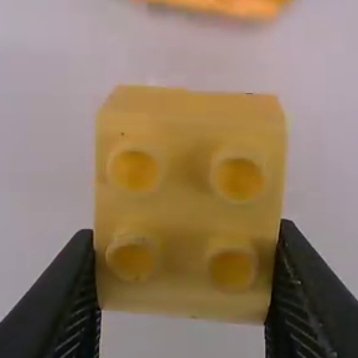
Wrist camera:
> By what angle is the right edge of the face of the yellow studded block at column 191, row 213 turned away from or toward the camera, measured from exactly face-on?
2° toward
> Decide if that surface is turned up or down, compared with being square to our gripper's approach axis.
up
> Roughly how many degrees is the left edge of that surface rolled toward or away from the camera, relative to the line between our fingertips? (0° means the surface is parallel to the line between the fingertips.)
4° away
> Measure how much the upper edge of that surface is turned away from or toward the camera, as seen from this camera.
24° toward
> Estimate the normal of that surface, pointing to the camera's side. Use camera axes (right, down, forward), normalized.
[-0.06, 0.34, -0.94]
